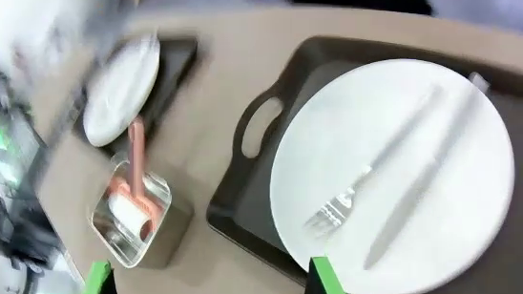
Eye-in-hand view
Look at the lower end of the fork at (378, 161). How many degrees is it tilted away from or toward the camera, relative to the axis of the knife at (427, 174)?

0°

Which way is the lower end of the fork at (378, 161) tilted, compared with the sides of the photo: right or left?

Left

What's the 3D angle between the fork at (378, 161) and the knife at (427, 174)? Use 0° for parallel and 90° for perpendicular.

6°

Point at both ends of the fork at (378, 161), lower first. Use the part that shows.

(314, 234) and (437, 85)

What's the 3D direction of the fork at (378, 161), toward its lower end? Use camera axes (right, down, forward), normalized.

[-0.65, 0.76, 0.02]

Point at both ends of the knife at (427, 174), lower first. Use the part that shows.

(362, 266) and (481, 76)

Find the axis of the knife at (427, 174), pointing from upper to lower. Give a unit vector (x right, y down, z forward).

[-0.58, 0.82, -0.01]

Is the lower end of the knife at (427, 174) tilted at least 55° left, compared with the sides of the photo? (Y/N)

N

